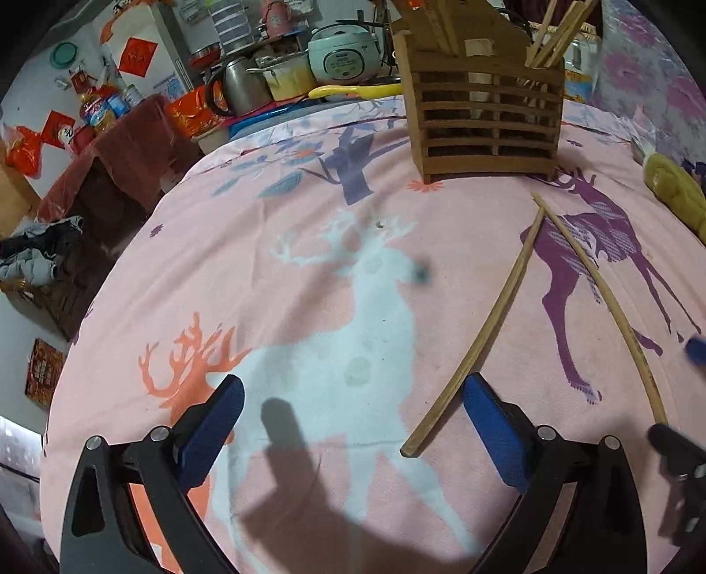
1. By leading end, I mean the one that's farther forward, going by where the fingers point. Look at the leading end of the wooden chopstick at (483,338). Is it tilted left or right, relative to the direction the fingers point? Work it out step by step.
Ends: upper (543,208); lower (402,455)
Axis, lower to upper (right, down, forward): x=0.65, y=-0.66, z=0.39
Fingers: x=-0.01, y=-0.22, z=0.98
Result: right
